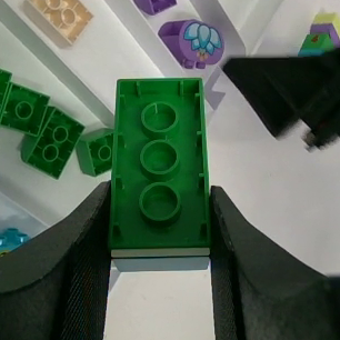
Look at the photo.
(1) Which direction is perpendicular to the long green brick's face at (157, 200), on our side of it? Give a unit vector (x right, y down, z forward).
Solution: x=0.02, y=-0.56, z=-0.83
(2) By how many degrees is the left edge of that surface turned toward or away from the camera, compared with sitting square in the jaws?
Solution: 2° toward
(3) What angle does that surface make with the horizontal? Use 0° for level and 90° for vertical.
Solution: 60°
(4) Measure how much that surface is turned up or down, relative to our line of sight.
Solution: 30° up
